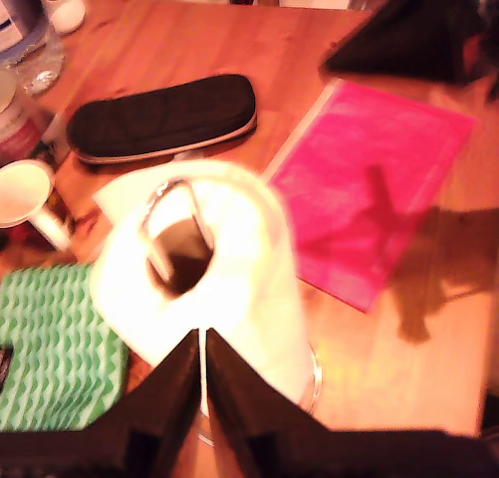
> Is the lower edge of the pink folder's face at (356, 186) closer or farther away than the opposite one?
closer
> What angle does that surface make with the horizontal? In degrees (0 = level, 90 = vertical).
0°
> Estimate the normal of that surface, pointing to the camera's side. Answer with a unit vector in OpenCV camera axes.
x=-0.09, y=-0.50, z=-0.86
